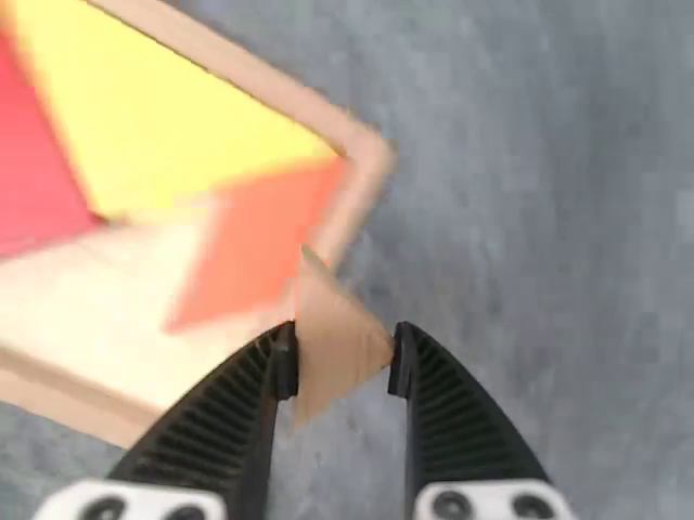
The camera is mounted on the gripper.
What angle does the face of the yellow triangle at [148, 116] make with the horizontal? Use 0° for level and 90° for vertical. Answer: 2°.
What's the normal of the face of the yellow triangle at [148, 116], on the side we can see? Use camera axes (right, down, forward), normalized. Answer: [0.11, 0.18, -0.98]
